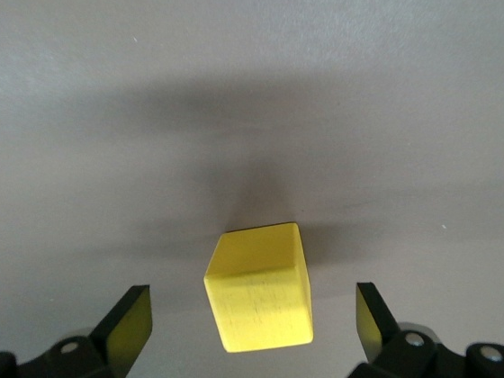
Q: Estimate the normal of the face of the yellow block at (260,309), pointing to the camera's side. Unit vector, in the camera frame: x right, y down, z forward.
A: x=-0.12, y=0.32, z=-0.94
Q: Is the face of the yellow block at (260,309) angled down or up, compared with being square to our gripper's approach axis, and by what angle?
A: Down by 8 deg.
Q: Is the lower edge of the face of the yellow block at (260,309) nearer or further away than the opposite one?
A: Further away.
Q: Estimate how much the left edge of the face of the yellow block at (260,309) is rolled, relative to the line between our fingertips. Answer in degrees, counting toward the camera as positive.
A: -4
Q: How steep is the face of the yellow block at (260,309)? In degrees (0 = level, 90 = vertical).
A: 2 deg.
